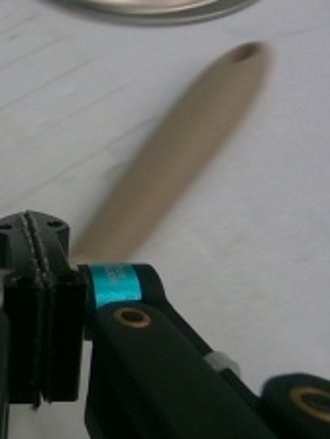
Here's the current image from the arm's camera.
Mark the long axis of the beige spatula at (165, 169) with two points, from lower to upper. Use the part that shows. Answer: (87, 272) and (260, 43)
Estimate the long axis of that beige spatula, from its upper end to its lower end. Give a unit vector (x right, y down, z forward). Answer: x=-0.45, y=0.69, z=-0.57
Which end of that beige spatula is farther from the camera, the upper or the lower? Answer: Upper.
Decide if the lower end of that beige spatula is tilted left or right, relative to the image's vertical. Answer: Left.
